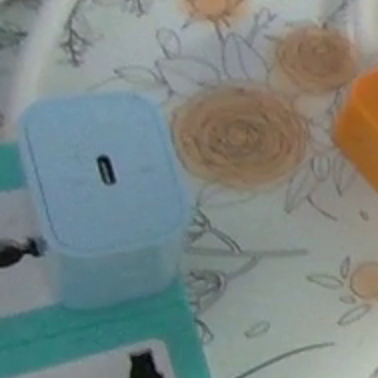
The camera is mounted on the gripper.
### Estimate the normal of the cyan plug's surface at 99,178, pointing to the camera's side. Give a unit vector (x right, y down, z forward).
x=0.05, y=-0.36, z=-0.93

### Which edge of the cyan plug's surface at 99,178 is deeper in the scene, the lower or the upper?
upper

